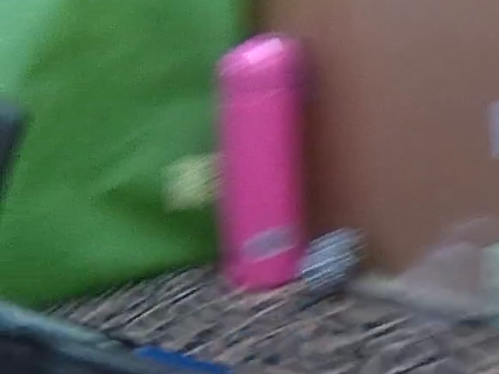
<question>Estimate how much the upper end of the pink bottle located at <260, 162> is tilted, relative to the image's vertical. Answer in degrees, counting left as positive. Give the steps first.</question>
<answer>Ends: upper <269, 35>; lower <262, 289>
Result: -2</answer>
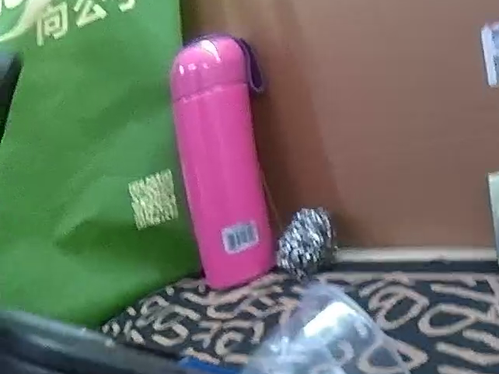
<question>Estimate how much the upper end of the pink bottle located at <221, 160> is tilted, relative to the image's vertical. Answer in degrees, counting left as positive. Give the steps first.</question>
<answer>Ends: upper <212, 35>; lower <243, 284>
Result: 7</answer>
